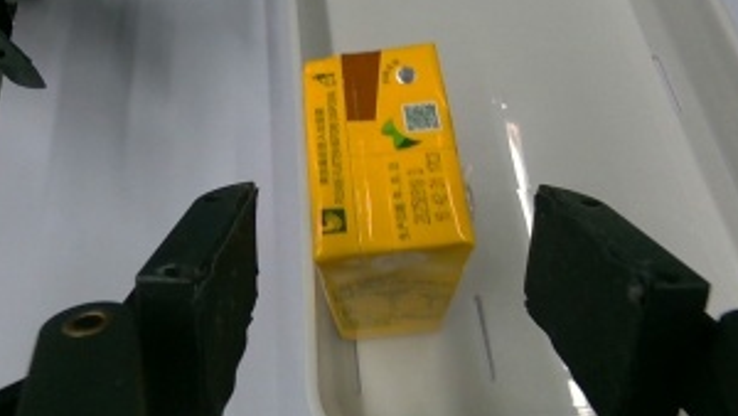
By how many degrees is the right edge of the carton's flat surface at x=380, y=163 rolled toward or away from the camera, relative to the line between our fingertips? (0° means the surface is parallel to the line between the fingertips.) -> toward by 5°
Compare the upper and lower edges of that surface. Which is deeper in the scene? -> upper
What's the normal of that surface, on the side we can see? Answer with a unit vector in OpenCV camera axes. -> (-0.03, -0.41, -0.91)
